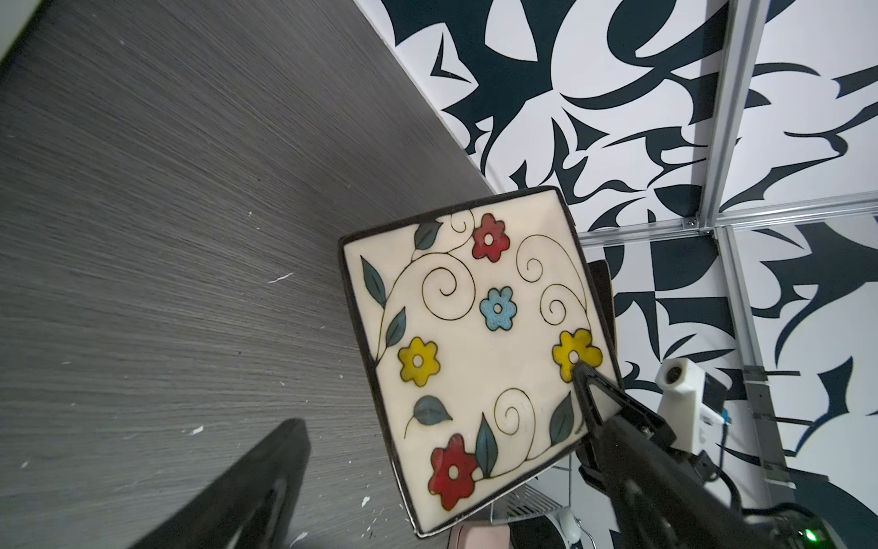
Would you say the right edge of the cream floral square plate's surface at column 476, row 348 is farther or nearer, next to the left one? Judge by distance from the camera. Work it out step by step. Normal (right, down, forward): (0.25, -0.13, -0.96)
Result: farther
